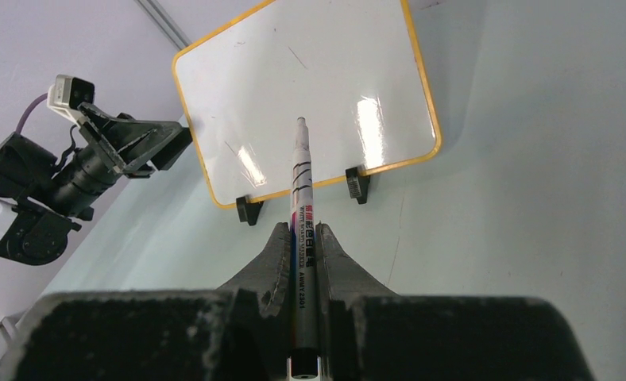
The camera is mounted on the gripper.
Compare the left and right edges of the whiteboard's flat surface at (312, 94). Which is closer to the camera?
The right edge
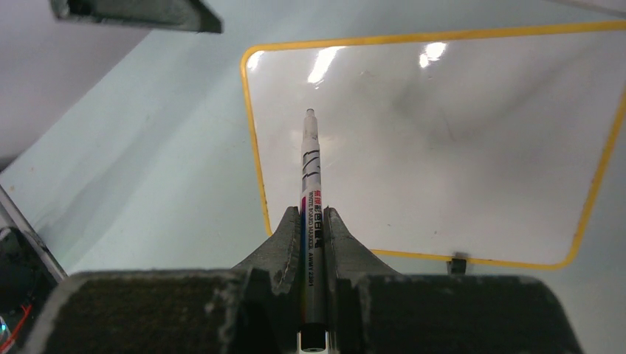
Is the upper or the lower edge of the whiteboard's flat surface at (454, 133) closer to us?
The upper edge
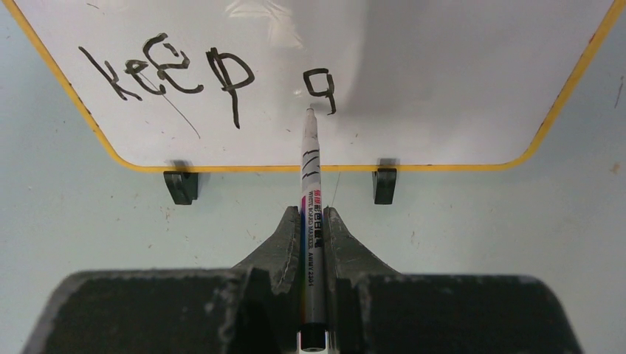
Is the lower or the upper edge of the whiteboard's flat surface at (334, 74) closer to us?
The upper edge
